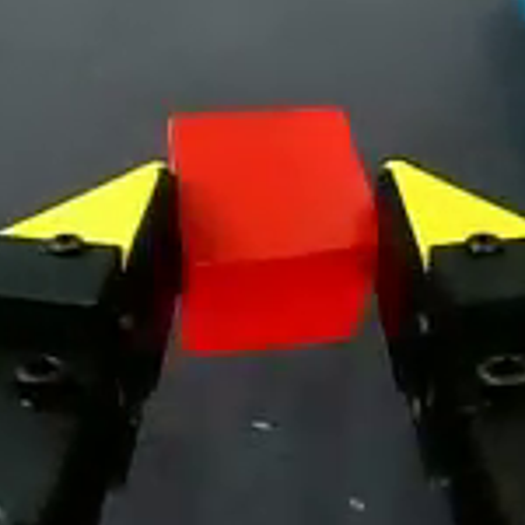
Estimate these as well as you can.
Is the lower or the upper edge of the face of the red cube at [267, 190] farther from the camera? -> Upper.
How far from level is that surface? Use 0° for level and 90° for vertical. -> 6 deg.
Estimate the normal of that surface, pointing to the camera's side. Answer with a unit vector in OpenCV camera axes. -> [-0.02, -0.59, -0.80]
